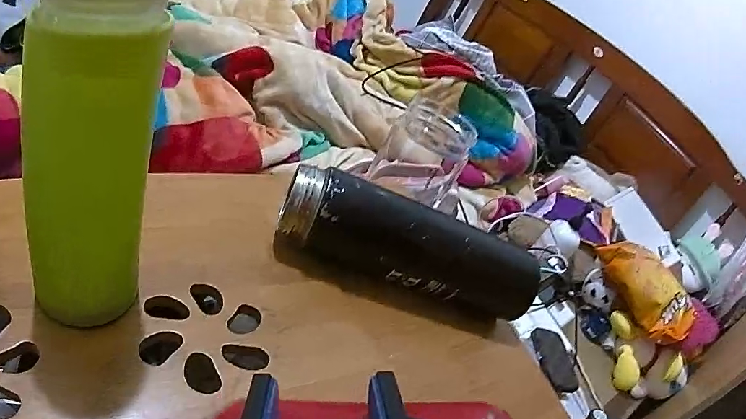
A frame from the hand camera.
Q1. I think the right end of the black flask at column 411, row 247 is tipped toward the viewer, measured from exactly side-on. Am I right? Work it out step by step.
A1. Ends: right column 538, row 296; left column 282, row 200
Axis, left to right (right, down, forward): [0.90, 0.34, 0.26]
Result: No

